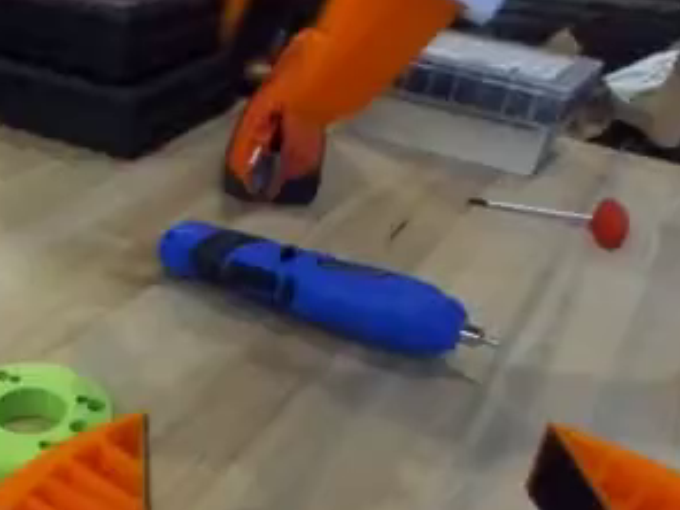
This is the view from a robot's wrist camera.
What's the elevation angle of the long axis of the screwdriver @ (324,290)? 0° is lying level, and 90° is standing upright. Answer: 0°
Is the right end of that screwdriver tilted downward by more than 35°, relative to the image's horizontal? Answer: No
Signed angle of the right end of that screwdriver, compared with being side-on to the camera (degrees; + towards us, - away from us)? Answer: 17
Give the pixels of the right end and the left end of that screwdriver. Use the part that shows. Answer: (496,348) and (163,235)
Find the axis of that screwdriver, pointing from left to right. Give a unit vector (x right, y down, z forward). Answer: (0.91, 0.31, -0.28)
